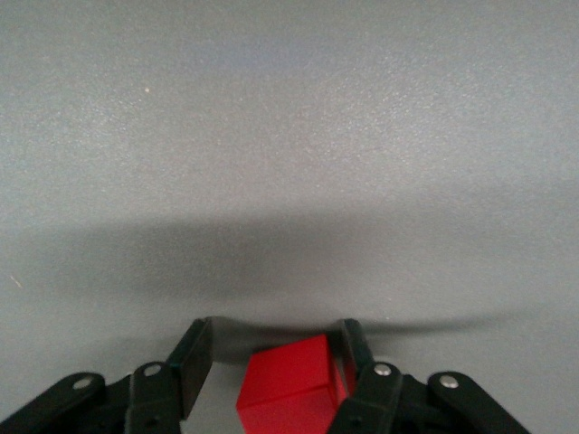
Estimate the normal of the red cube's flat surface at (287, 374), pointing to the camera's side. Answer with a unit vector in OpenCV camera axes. x=-0.27, y=-0.95, z=-0.16
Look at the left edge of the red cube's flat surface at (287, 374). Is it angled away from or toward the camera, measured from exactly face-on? Away
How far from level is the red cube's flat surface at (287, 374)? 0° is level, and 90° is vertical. 86 degrees
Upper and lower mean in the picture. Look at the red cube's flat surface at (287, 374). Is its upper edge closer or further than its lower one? Further
